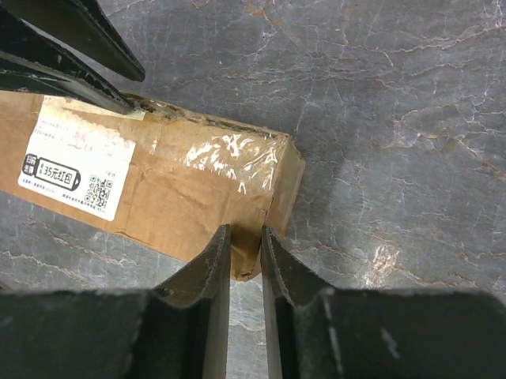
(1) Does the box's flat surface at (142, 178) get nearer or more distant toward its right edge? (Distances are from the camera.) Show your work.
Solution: Normal (right, down, forward): x=-0.25, y=-0.06, z=-0.96
Result: Nearer.
